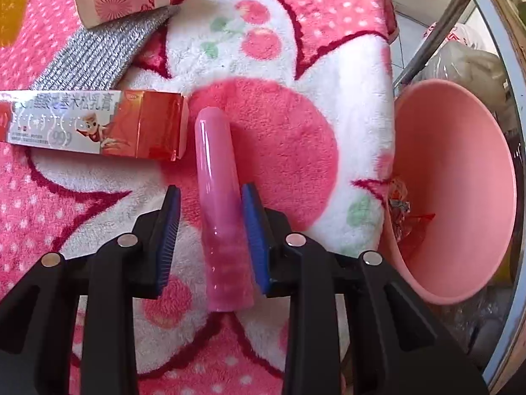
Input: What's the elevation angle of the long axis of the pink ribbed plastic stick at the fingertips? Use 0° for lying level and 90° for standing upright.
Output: 5 degrees
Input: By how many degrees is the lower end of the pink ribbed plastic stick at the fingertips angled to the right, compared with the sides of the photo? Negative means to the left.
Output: 5
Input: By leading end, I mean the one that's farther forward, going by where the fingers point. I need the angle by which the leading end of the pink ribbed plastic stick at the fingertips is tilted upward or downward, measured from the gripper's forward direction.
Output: 45 degrees up
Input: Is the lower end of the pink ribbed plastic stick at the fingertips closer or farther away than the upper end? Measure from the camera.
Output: Closer
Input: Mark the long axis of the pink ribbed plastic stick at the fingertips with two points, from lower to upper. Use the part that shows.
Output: (230, 311) and (211, 106)
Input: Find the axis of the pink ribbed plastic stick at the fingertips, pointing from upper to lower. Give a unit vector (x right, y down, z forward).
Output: x=0.15, y=0.96, z=-0.23
